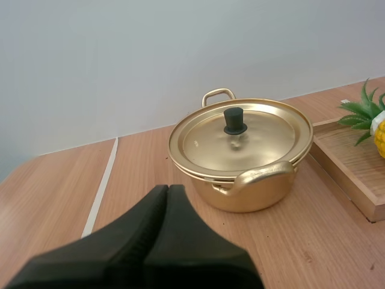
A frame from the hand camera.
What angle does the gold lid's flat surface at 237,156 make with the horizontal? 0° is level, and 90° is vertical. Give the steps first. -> Normal (right, down, forward): x=-0.22, y=-0.81, z=-0.55
Up: x=-0.21, y=-0.82, z=-0.53
Result: 1 degree
